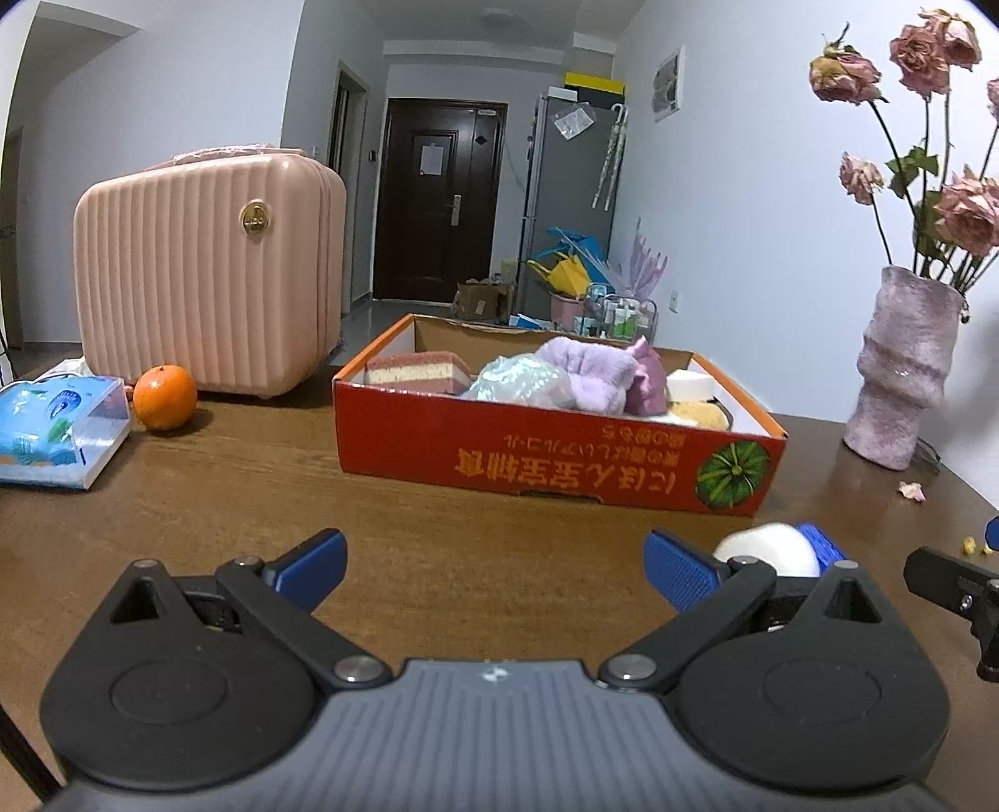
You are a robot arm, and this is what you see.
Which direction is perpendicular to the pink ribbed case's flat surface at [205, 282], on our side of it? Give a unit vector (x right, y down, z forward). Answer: (0.05, 0.39, -0.92)
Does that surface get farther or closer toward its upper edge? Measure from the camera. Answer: closer
